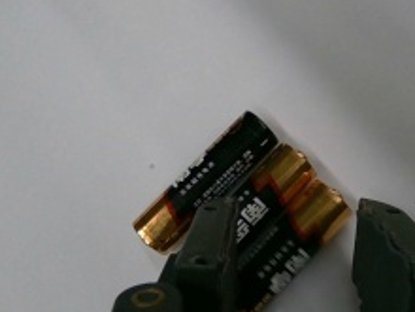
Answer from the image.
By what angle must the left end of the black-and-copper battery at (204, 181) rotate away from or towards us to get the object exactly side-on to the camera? Turn it towards us by 4 deg.
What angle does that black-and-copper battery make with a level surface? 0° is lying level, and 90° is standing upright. 0 deg.
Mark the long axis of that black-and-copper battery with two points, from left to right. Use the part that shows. (143, 240) and (265, 124)
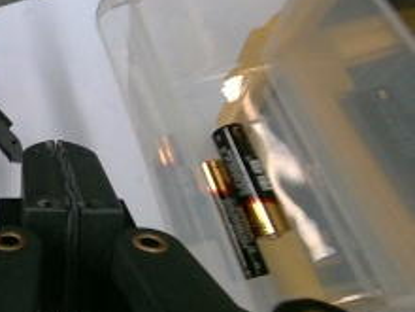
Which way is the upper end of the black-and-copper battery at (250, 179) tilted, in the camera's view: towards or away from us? Away from us.
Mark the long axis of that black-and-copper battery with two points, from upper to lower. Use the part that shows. (228, 124) and (272, 238)
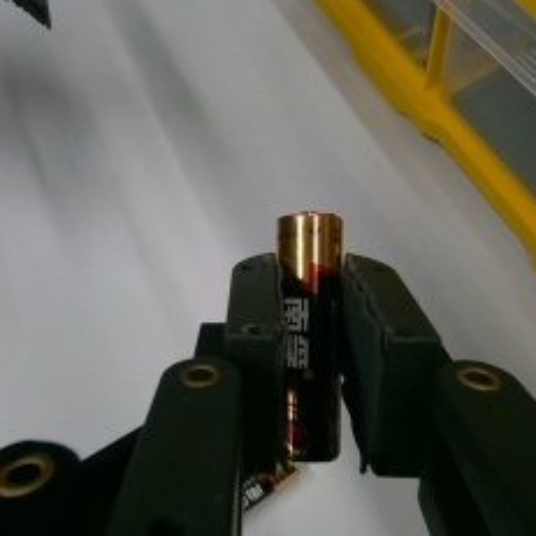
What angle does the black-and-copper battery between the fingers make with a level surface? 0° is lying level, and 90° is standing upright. 17 deg.
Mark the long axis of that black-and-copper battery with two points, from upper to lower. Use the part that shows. (309, 212) and (318, 460)
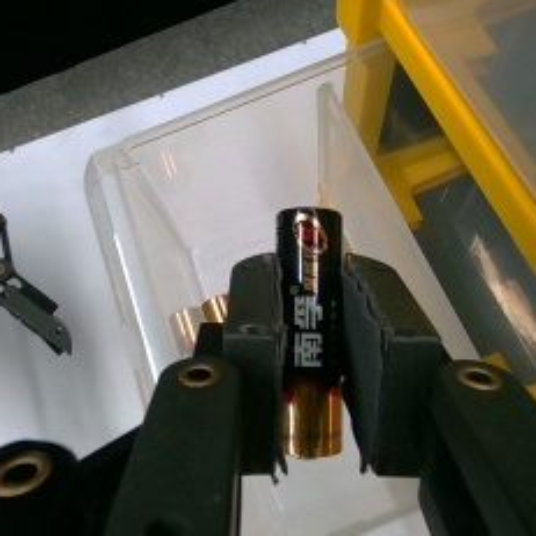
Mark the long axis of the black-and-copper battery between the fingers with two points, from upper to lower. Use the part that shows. (310, 207) and (312, 458)
